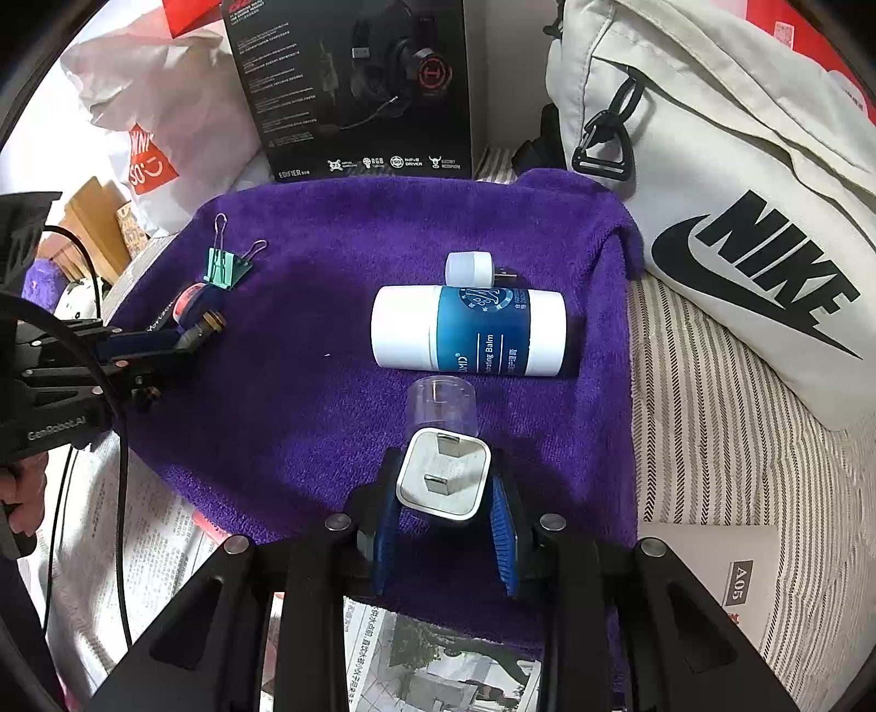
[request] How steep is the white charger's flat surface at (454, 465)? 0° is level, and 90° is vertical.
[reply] 1°.
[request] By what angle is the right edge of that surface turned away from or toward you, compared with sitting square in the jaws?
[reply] 3° toward.
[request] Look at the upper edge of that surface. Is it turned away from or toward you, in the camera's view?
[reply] Away.
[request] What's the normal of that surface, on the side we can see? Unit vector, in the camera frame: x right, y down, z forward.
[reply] x=-0.06, y=-0.55, z=-0.84
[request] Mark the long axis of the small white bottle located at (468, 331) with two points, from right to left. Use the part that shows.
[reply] (566, 337) and (371, 327)
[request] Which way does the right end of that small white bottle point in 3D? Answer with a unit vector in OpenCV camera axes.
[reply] x=0.99, y=0.06, z=-0.15
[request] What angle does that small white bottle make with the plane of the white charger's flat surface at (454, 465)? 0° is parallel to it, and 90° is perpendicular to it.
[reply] 2°.
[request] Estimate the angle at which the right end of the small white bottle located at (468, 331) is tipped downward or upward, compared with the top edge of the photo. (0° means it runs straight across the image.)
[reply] 3° down.
